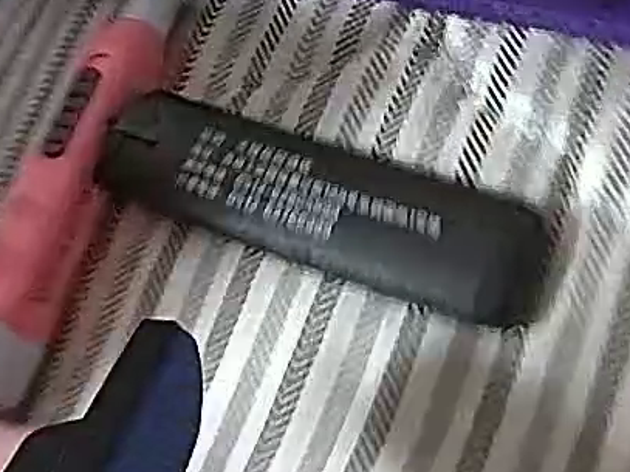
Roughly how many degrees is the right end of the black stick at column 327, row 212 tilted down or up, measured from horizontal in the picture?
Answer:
20° down
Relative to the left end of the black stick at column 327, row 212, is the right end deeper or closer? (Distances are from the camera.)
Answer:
Closer
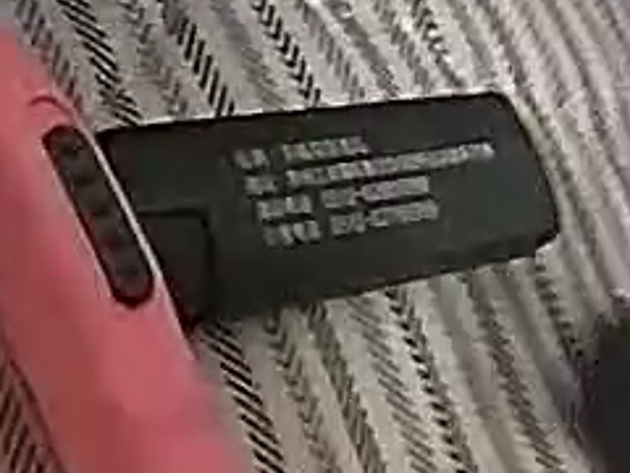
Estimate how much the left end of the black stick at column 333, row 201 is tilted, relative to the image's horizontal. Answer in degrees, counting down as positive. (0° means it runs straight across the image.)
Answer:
6
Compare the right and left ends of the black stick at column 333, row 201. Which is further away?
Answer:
The right end
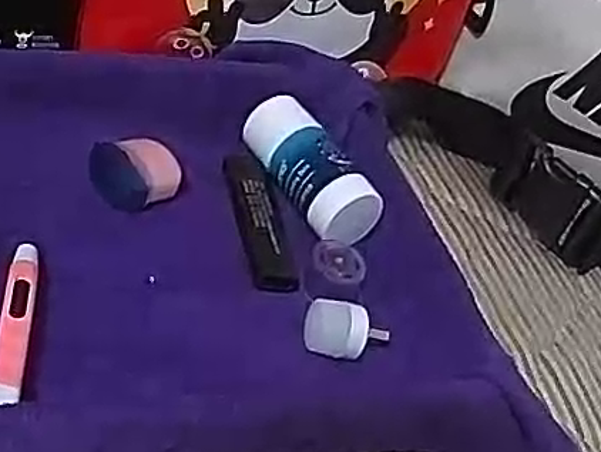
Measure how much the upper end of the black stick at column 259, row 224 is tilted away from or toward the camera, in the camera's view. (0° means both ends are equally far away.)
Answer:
42° away from the camera
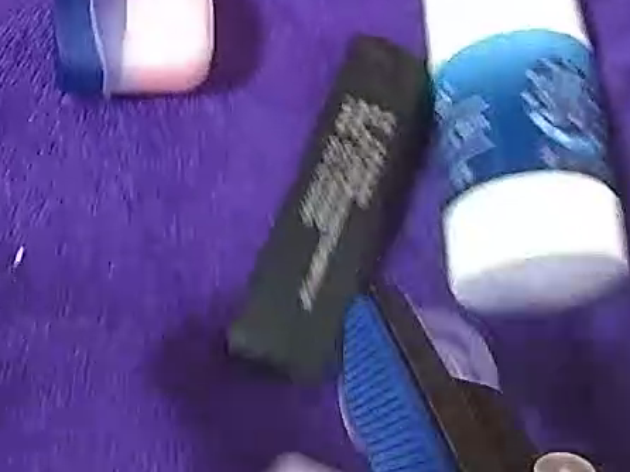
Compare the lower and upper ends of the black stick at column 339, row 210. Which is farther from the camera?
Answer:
The upper end
